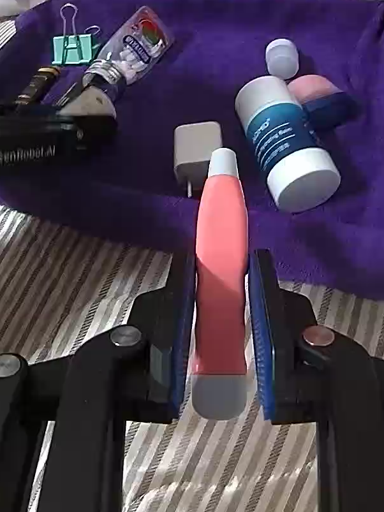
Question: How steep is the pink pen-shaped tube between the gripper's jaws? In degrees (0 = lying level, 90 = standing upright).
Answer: 8°.

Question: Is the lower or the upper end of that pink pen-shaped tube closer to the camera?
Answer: Lower.

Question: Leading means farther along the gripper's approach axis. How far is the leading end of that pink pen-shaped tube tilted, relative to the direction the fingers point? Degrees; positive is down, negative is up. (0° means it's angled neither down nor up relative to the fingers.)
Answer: -44

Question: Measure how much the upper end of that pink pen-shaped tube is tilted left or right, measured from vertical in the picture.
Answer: 1° right.

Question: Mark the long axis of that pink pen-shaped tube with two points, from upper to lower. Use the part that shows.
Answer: <222, 148> and <219, 419>

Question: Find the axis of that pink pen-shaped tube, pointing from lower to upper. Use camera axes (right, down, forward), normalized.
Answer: (0.04, -0.95, 0.30)

